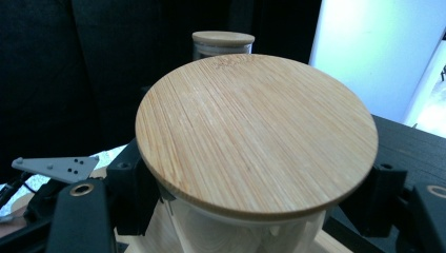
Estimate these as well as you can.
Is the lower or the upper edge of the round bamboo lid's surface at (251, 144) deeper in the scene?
upper

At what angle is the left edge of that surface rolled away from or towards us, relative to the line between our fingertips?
0°

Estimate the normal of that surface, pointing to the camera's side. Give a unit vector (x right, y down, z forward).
(0.01, -0.73, -0.68)

